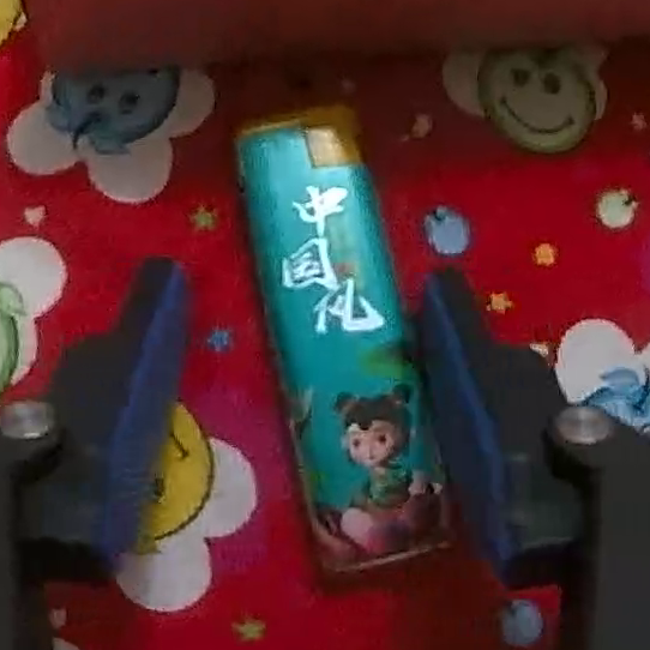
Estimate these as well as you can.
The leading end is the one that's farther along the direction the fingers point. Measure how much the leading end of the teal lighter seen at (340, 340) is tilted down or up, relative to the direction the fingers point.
44 degrees up
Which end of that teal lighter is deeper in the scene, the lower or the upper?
upper
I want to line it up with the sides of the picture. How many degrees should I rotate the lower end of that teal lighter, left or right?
turn it 12 degrees left
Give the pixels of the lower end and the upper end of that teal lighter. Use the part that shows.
(387, 563) and (292, 114)
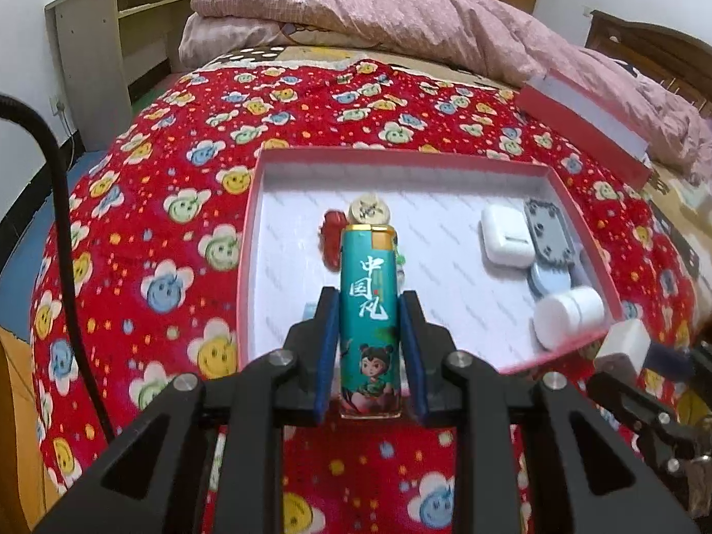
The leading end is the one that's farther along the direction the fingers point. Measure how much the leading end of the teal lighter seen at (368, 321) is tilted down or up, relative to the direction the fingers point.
44 degrees up
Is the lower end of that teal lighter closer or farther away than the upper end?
closer
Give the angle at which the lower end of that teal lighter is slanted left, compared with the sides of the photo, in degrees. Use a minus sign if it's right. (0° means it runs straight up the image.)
-3
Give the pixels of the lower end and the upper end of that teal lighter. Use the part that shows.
(372, 418) and (363, 224)
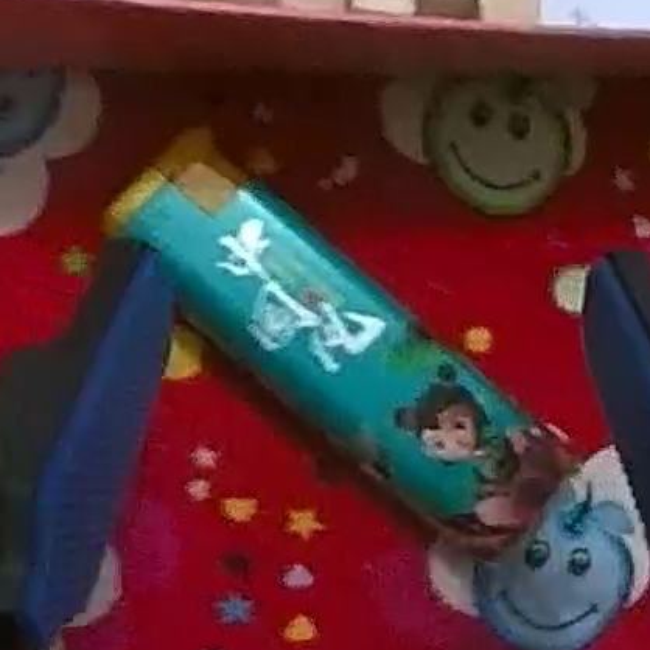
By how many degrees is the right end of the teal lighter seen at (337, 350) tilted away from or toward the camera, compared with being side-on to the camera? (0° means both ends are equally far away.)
1 degree away
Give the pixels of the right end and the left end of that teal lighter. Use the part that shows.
(536, 520) and (147, 169)
